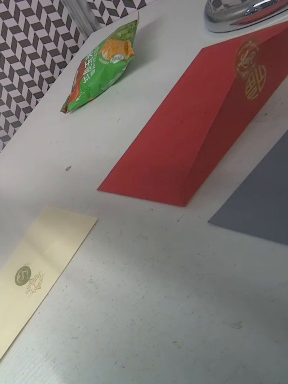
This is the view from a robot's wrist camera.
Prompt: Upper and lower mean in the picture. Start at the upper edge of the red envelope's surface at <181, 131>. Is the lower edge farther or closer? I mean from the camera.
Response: closer

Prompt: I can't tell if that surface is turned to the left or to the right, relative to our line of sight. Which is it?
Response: left

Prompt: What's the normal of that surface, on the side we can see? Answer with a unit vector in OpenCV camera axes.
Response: [-0.39, -0.62, -0.68]

